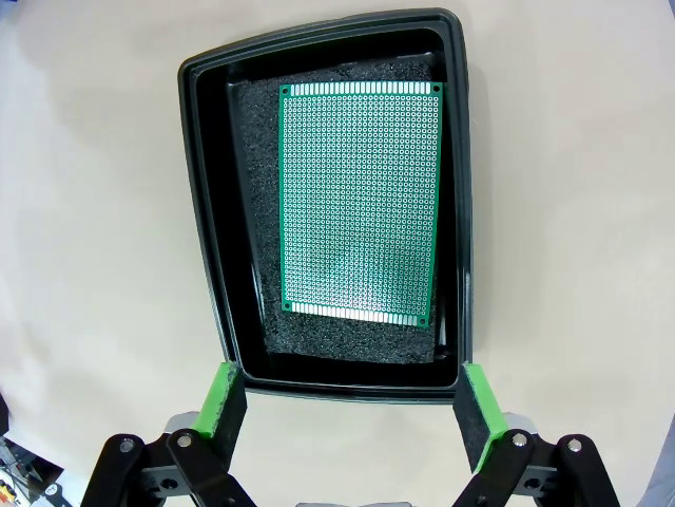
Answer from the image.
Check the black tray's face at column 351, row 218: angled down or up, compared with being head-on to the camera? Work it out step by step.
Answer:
Normal (right, down, forward): x=-0.25, y=0.25, z=-0.93
Result: Down
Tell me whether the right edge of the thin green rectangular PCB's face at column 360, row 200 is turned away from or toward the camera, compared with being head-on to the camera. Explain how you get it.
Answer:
Normal (right, down, forward): x=-0.25, y=0.25, z=-0.94
Result: Toward
